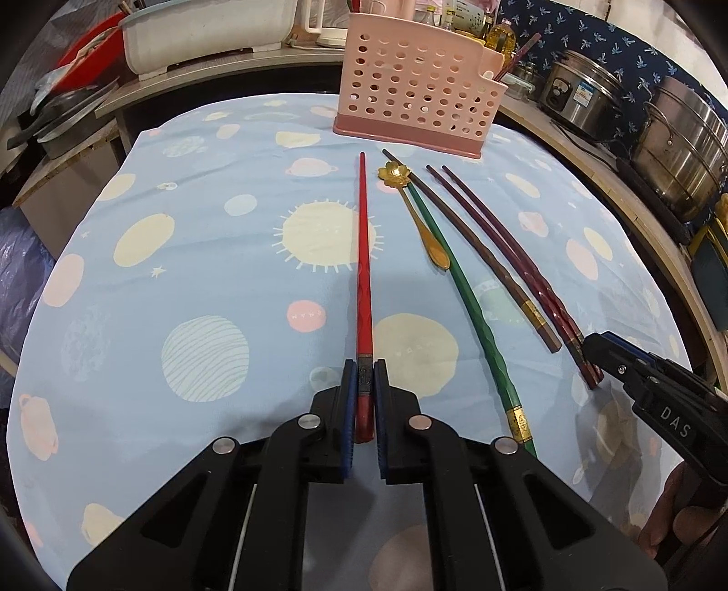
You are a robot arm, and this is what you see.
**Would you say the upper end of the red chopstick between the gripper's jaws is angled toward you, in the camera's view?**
No

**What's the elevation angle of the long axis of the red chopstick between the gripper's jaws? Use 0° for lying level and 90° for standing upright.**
2°

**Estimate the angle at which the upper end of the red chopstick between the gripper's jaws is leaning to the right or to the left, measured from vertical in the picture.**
1° left

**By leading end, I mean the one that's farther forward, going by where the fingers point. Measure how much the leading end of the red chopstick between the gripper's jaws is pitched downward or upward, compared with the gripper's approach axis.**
38° up

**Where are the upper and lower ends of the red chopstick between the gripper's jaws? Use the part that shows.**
(362, 152) and (366, 442)

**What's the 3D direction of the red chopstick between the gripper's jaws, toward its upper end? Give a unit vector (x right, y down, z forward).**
x=-0.01, y=-0.81, z=0.59

